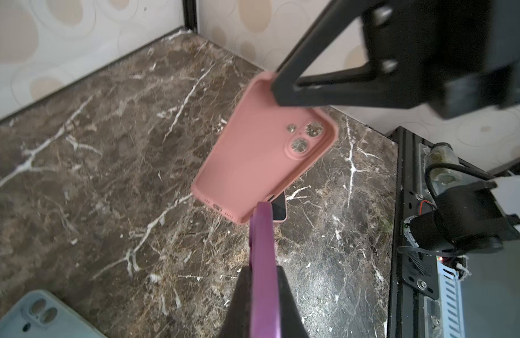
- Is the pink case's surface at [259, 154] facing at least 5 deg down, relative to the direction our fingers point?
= Yes.
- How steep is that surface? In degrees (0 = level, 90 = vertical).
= 74 deg.
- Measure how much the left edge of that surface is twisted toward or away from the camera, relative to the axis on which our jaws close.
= 7 deg away from the camera.
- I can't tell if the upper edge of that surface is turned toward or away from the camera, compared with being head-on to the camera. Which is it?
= Toward the camera.
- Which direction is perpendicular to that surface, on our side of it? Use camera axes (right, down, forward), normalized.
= x=-0.11, y=0.64, z=-0.76
